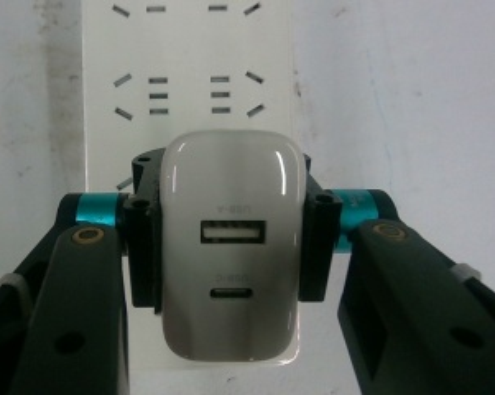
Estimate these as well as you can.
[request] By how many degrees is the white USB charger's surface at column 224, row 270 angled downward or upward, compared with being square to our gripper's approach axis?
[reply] up by 9 deg
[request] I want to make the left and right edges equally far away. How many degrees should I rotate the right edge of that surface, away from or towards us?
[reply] turn it towards us by 4 deg
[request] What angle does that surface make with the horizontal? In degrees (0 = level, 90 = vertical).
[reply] 10 deg
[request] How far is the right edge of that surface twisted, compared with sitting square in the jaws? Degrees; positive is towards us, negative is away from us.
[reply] 2
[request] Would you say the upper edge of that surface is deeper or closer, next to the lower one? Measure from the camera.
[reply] closer
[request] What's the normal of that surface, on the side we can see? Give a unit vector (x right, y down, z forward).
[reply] x=0.13, y=0.16, z=-0.98
